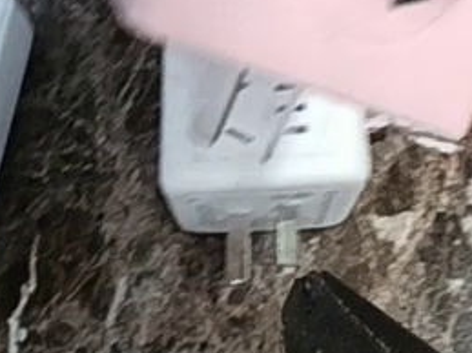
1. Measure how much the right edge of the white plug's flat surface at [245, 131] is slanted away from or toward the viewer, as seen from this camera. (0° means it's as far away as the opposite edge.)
1° toward
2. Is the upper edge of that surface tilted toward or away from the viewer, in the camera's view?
Away
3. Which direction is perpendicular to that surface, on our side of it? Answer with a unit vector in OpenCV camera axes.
(-0.03, -0.29, -0.96)
